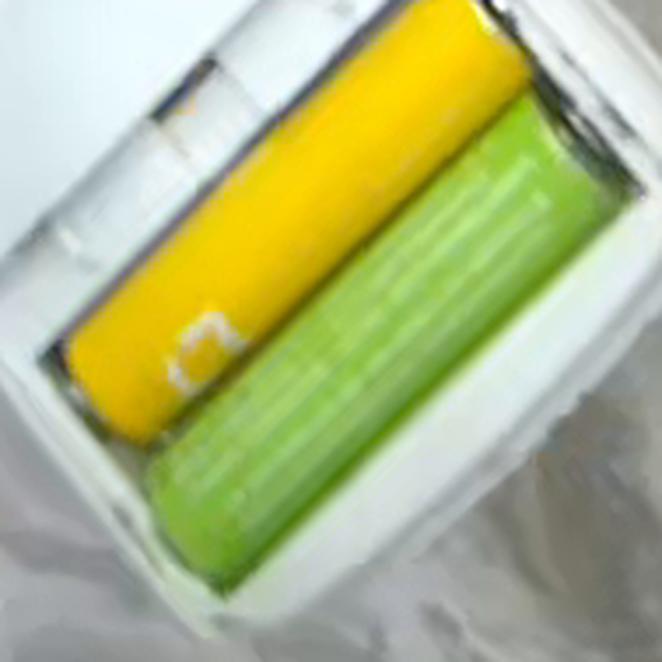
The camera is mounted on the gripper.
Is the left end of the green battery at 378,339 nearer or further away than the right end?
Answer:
Further away
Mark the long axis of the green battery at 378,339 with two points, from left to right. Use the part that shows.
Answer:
167,546 and 579,140
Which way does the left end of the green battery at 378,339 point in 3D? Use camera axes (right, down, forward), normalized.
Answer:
x=-0.72, y=0.62, z=0.33
